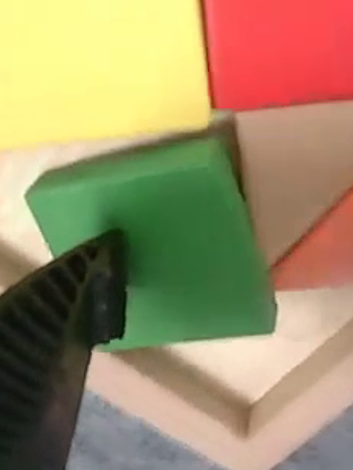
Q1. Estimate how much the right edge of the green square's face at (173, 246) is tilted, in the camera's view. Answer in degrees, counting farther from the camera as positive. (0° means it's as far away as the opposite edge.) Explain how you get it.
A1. Normal (right, down, forward): x=-0.14, y=0.59, z=-0.79
Result: -10

